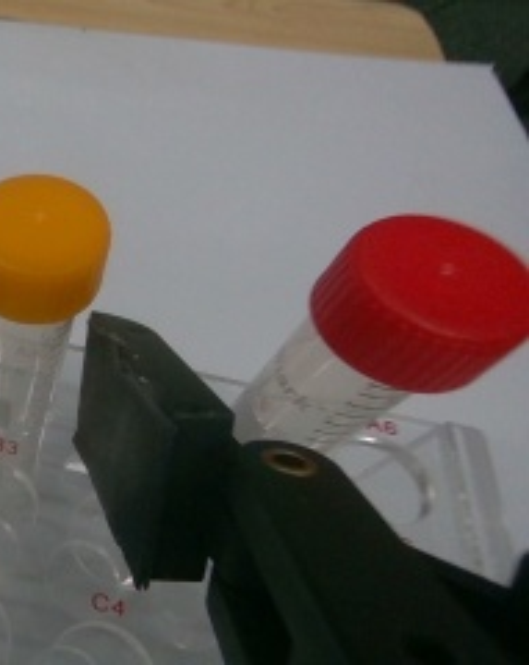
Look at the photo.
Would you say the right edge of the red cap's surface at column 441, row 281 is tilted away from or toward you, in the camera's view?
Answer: away from me
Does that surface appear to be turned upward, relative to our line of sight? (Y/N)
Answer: Y
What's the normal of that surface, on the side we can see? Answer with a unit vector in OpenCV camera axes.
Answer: [0.30, -0.52, -0.80]
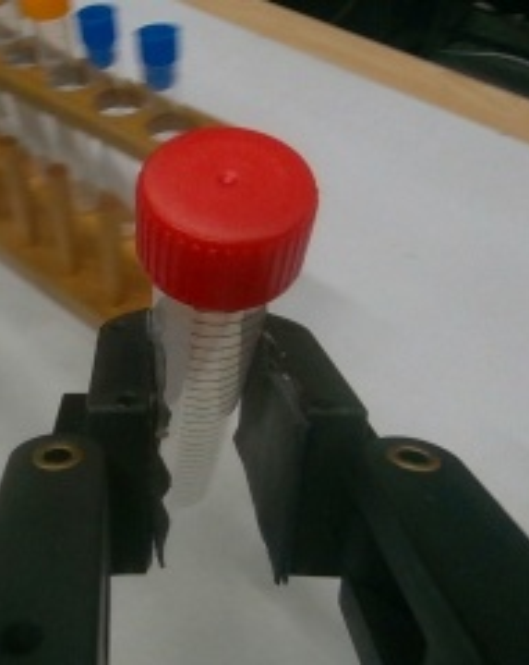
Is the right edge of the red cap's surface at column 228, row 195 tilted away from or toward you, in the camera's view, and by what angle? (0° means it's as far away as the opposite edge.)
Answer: 10° away from me
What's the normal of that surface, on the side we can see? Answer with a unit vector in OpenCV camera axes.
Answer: [0.18, -0.57, -0.80]
